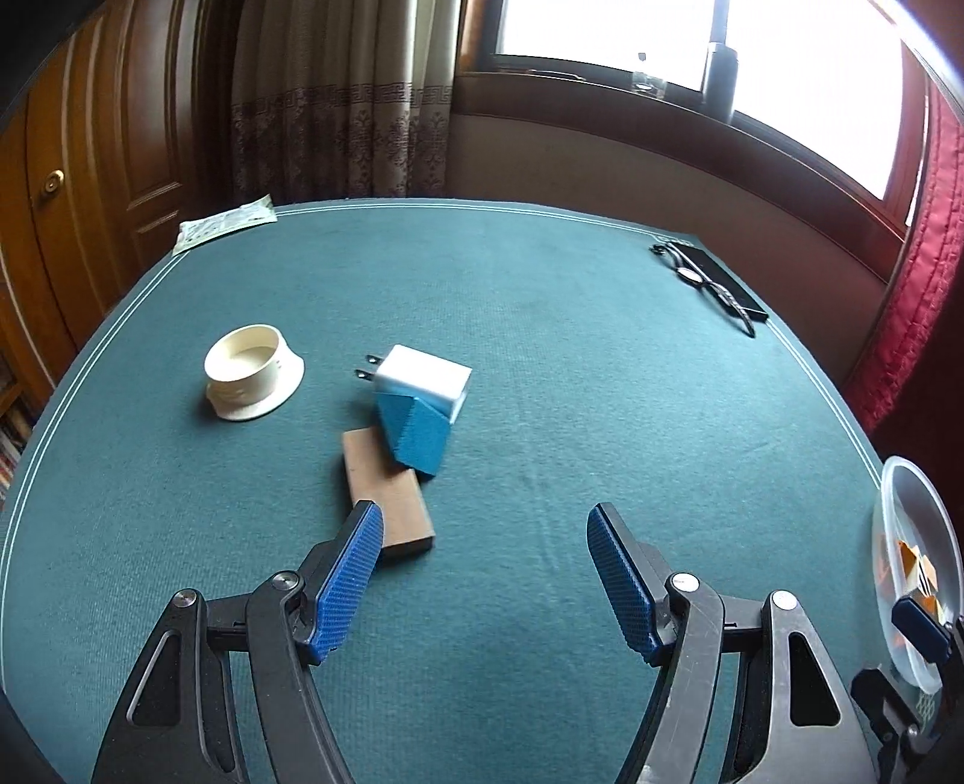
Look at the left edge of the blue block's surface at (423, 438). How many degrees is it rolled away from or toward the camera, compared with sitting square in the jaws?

toward the camera by 54°

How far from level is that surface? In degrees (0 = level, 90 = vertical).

64°

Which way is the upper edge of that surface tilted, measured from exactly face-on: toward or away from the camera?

toward the camera

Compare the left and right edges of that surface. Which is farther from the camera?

the right edge

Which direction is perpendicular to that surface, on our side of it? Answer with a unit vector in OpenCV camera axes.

(0.82, 0.07, -0.57)

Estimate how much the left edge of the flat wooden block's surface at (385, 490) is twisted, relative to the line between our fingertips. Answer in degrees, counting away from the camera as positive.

-5

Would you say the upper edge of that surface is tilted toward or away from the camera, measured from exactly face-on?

away from the camera

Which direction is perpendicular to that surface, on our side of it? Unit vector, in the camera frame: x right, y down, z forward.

(0.10, -0.69, -0.72)

